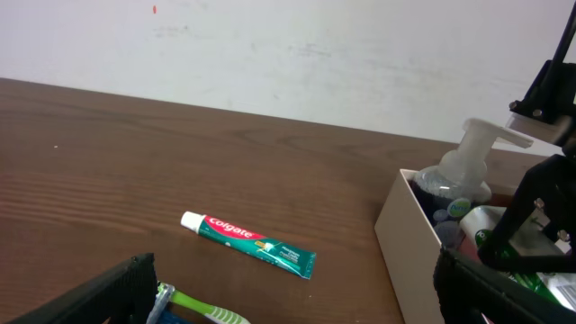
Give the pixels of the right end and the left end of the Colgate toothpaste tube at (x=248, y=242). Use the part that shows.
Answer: (x=313, y=266) and (x=182, y=217)
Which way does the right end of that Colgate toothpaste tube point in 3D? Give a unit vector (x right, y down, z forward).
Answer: x=0.94, y=0.32, z=-0.11
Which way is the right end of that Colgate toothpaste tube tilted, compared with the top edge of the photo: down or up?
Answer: down
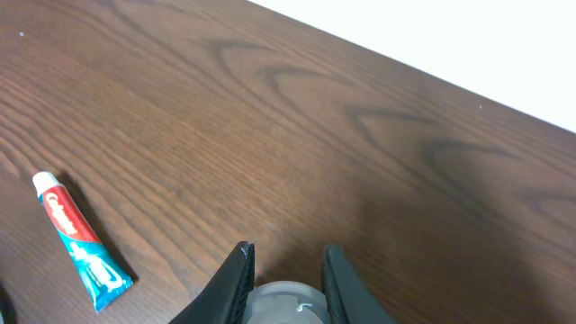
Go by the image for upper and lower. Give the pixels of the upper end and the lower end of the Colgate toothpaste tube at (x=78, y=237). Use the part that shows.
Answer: (x=40, y=172) and (x=114, y=300)
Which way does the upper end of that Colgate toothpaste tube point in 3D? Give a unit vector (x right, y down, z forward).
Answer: x=-0.64, y=-0.73, z=0.24
